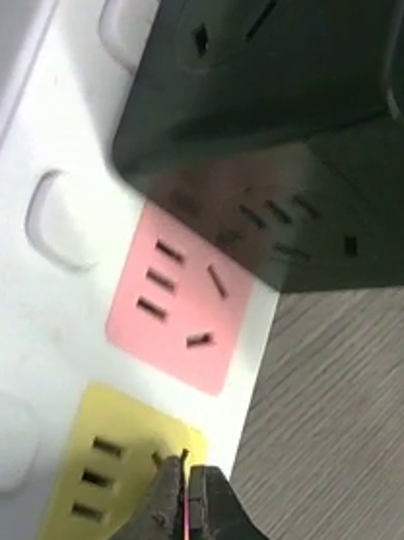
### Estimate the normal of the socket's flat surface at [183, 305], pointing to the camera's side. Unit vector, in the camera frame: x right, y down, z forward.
(0.69, -0.09, -0.72)

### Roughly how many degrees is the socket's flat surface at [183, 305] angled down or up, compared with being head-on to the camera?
Up by 4 degrees.

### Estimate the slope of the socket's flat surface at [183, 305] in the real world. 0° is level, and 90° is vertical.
0 degrees.

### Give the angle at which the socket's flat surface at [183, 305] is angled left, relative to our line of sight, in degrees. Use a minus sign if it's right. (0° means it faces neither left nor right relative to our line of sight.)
-42

